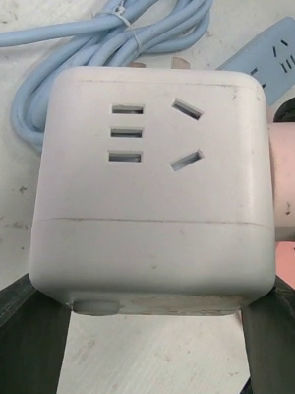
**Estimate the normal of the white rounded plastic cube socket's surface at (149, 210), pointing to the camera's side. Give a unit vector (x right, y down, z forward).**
(0.00, -0.33, -0.94)

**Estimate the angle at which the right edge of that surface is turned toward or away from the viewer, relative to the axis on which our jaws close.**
3° away from the viewer

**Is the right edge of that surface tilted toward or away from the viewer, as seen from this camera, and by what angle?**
0°

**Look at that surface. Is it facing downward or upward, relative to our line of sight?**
Upward

